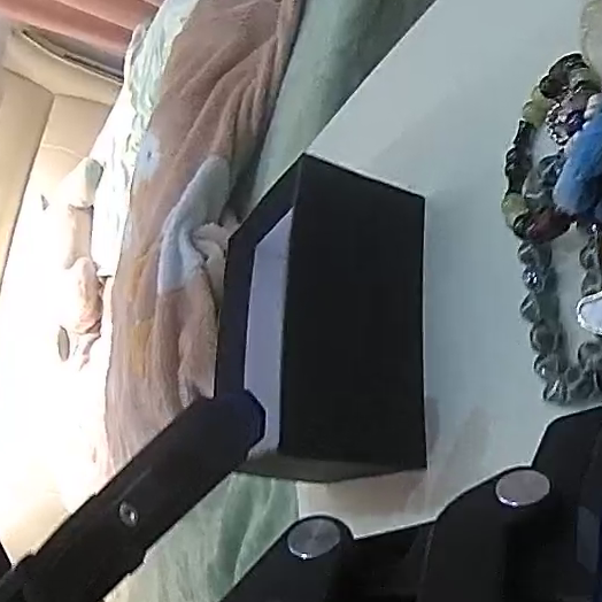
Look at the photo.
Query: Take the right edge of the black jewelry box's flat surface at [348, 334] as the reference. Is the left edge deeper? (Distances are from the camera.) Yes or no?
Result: no
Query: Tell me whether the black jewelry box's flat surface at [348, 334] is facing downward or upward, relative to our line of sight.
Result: up
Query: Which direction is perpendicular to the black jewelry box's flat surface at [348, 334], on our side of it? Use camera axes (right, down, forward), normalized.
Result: x=0.37, y=-0.26, z=-0.89
